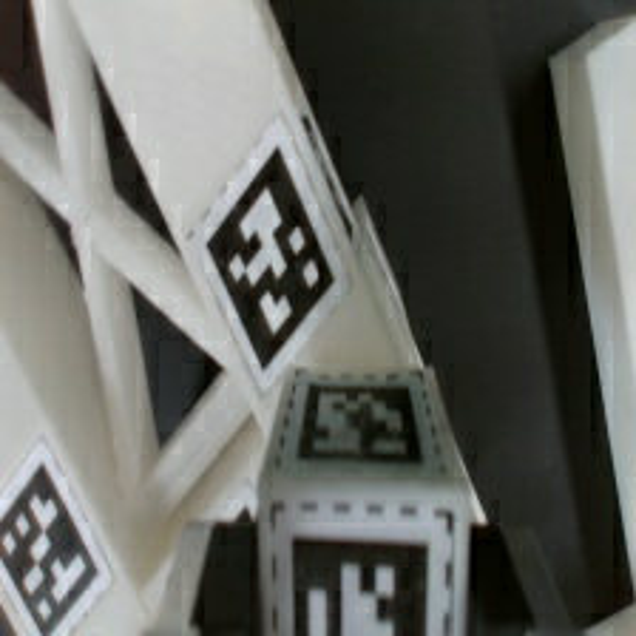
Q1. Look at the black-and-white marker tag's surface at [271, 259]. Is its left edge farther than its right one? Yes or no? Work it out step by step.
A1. Normal (right, down, forward): (-0.08, 0.23, -0.97)
Result: yes

